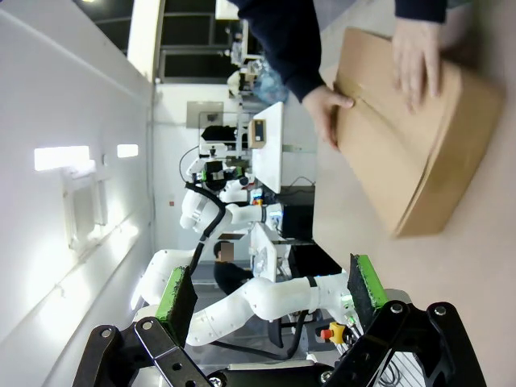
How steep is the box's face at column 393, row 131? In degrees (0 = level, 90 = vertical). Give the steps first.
Normal (right, down, forward): [-0.98, 0.04, -0.19]
Up: [-0.99, 0.02, -0.16]
Result: 2 degrees
